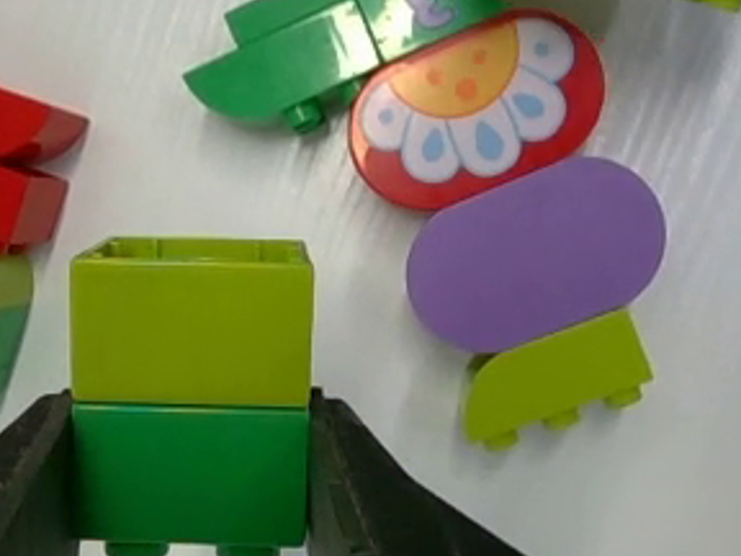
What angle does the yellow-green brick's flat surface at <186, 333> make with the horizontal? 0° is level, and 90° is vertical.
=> 11°
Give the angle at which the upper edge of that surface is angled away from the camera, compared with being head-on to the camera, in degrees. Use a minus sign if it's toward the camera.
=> -13
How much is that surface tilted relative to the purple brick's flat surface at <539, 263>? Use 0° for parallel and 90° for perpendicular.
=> 10°
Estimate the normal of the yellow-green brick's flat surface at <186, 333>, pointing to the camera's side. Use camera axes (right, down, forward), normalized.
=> (0.09, 0.16, -0.98)
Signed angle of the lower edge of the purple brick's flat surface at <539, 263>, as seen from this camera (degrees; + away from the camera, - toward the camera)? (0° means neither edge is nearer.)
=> 2
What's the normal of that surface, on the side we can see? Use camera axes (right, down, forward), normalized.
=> (-0.05, 0.05, -1.00)
